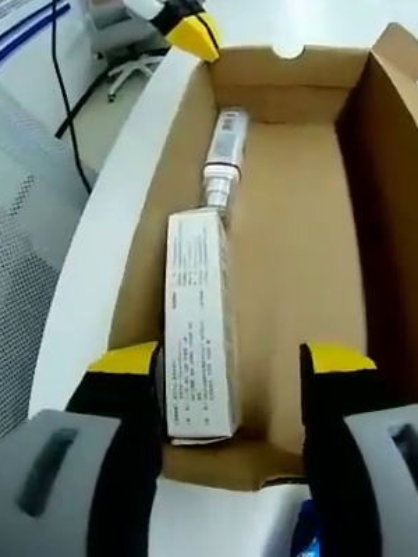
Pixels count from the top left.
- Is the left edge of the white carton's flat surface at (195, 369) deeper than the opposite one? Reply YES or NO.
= YES
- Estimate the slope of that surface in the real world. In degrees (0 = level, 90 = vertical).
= 2 deg
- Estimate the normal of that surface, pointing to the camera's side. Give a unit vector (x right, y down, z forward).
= (-0.18, -0.41, -0.89)
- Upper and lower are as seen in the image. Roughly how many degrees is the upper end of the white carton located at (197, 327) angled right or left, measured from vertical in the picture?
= Left by 2 deg
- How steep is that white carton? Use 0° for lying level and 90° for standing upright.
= 1 deg
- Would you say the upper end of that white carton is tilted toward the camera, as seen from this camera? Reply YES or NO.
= NO
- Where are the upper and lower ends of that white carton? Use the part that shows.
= (195, 209) and (202, 443)
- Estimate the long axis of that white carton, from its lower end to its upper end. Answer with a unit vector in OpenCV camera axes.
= (-0.03, -0.91, 0.41)
